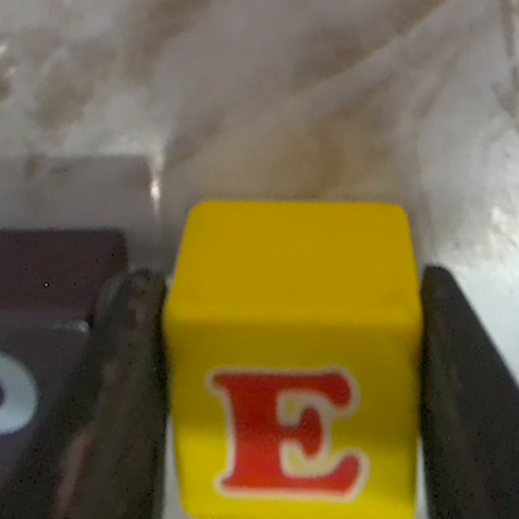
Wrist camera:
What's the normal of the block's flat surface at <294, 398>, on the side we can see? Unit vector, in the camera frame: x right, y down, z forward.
(-0.09, 0.62, -0.78)
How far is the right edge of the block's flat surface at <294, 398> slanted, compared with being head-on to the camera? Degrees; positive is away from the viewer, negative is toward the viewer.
-4
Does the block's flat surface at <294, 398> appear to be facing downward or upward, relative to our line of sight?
down
